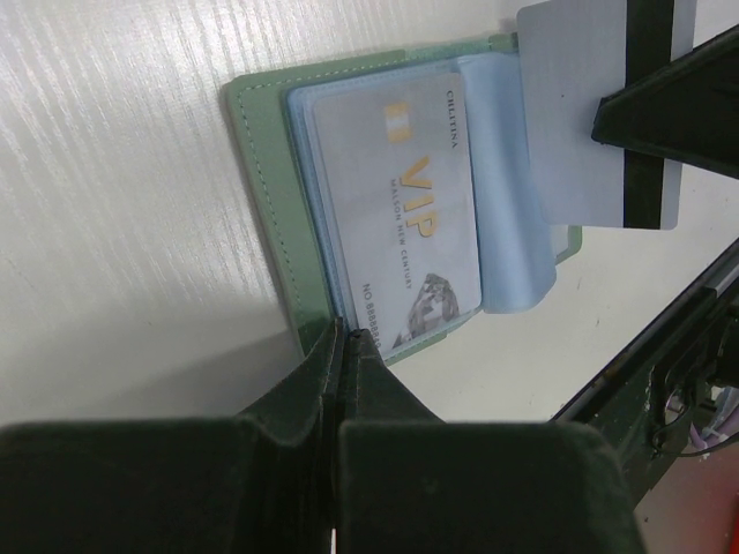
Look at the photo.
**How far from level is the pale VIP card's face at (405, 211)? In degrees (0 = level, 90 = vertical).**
4 deg.

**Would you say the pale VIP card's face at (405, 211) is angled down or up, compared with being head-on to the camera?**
Down.

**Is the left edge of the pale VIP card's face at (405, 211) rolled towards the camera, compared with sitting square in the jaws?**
Yep.

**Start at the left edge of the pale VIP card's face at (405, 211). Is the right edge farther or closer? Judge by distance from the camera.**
Farther.

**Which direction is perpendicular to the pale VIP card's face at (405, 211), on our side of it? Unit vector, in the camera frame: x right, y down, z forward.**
[0.54, 0.24, -0.81]

